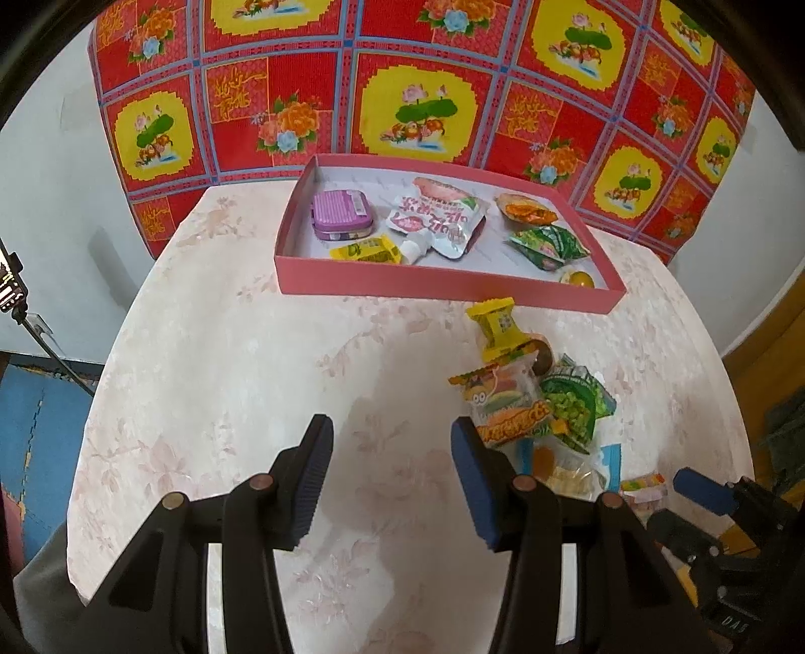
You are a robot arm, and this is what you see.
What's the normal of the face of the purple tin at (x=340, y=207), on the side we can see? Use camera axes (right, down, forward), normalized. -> x=0.12, y=-0.57, z=-0.81
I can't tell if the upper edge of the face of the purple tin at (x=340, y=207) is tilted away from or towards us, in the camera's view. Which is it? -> away
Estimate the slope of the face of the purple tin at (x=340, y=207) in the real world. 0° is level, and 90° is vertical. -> 3°
